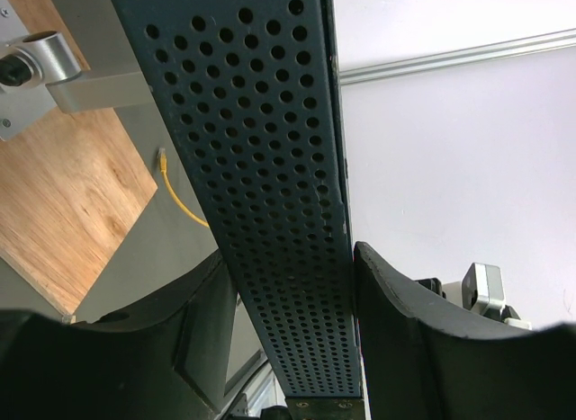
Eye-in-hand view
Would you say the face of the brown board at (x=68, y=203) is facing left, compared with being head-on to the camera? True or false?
False
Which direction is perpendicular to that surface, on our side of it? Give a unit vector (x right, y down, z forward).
x=0.96, y=-0.09, z=-0.25
